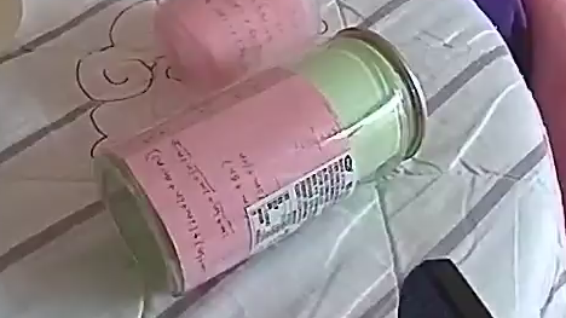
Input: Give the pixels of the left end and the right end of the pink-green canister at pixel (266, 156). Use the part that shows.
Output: (122, 242) and (407, 66)
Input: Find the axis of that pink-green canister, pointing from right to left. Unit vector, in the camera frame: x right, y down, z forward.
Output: [-0.76, 0.47, -0.45]
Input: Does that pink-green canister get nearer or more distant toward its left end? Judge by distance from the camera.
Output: nearer
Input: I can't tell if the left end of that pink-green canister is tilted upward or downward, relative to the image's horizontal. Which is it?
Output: downward
